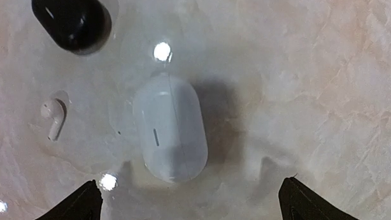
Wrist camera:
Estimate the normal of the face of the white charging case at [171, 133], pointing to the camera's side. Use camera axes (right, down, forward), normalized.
[0.06, 0.13, -0.99]
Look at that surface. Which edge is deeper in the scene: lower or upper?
Lower
